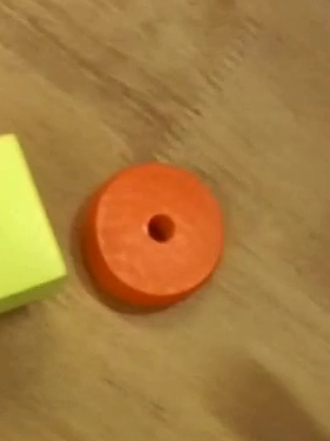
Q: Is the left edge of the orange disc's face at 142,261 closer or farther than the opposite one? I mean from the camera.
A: Closer
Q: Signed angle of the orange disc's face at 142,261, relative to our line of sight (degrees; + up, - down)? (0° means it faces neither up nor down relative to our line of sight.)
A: 16
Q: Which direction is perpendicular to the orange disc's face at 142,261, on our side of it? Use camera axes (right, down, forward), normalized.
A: [0.37, -0.29, -0.88]
